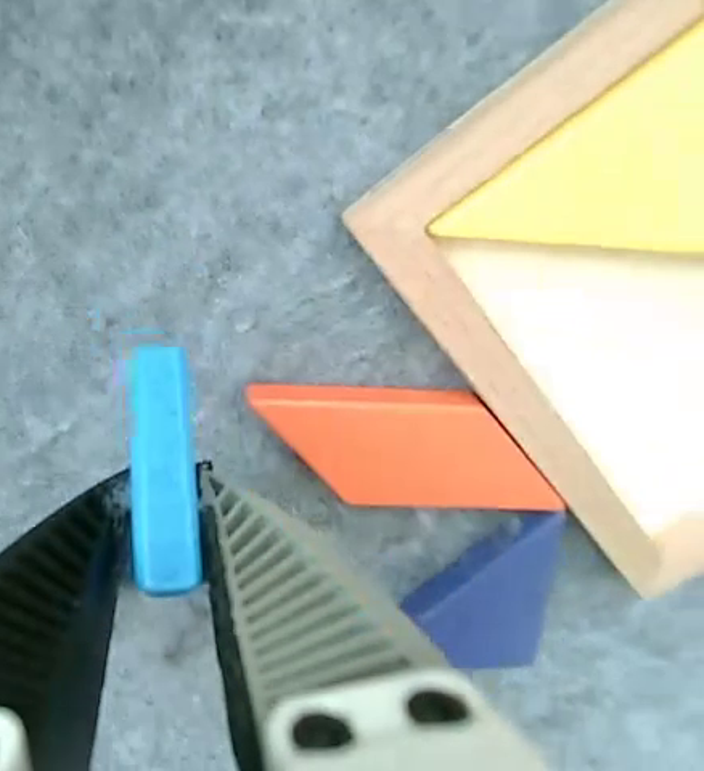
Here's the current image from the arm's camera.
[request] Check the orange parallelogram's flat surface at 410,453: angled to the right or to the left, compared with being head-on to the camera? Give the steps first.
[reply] Normal (right, down, forward): x=0.20, y=0.42, z=-0.88
Result: To the right.
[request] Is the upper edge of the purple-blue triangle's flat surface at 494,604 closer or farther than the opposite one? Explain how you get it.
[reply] Normal (right, down, forward): x=0.23, y=0.42, z=-0.88
Result: Closer.
